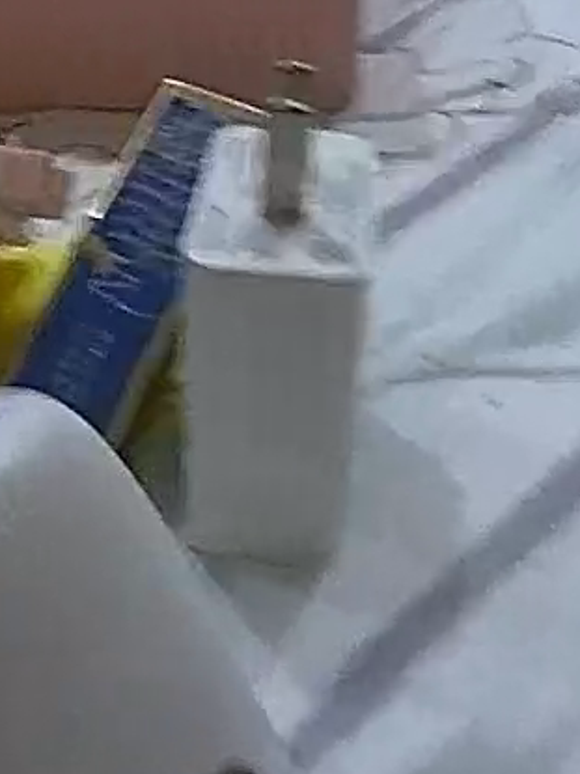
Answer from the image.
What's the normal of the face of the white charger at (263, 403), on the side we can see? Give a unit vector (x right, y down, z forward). [-0.08, 0.56, -0.83]
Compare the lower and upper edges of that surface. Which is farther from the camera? Lower
